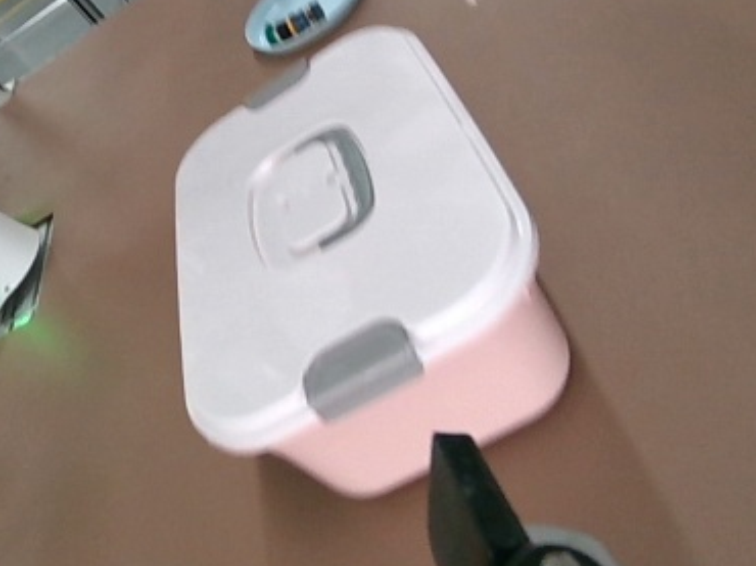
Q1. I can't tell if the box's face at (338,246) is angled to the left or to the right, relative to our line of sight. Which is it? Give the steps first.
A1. Normal (right, down, forward): x=-0.47, y=-0.54, z=-0.70
Result: left

